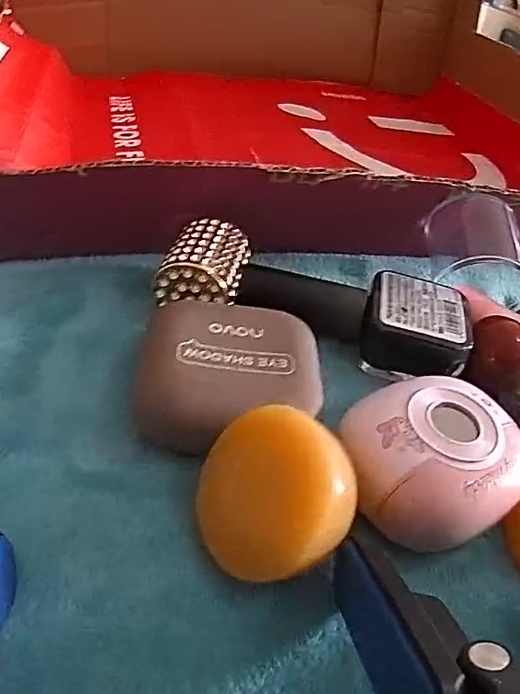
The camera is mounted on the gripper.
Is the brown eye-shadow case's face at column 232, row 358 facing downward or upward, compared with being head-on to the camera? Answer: up
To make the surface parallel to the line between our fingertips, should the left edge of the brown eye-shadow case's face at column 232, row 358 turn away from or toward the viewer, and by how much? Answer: turn it 3 degrees away from the viewer
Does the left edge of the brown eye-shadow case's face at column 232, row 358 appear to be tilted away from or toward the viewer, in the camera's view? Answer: toward
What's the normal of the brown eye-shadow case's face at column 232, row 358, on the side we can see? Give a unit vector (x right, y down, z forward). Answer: [0.17, -0.74, -0.65]
